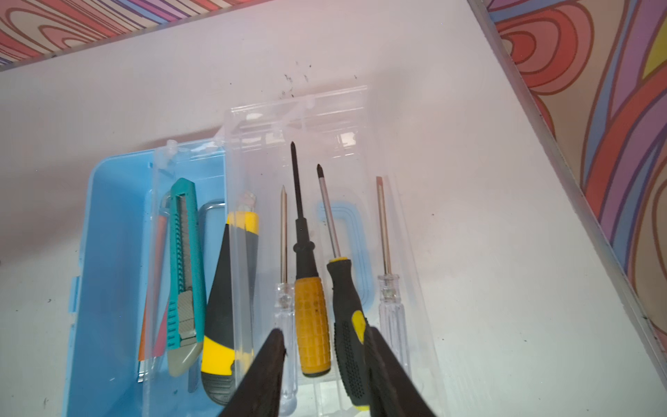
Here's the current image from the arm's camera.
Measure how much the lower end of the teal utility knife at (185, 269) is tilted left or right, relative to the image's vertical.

Right by 2°

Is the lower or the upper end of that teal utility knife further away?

Upper

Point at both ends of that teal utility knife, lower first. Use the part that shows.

(189, 372) and (182, 178)

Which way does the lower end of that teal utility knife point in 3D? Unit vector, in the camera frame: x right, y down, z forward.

x=0.24, y=0.92, z=-0.30

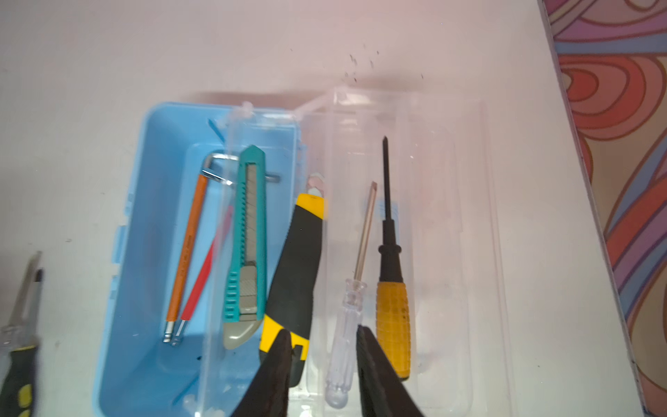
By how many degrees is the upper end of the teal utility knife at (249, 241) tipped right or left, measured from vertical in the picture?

Right by 2°

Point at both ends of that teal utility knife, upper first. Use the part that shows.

(253, 145) and (244, 348)

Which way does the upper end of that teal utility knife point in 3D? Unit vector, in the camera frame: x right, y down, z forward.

x=-0.04, y=-0.97, z=0.24

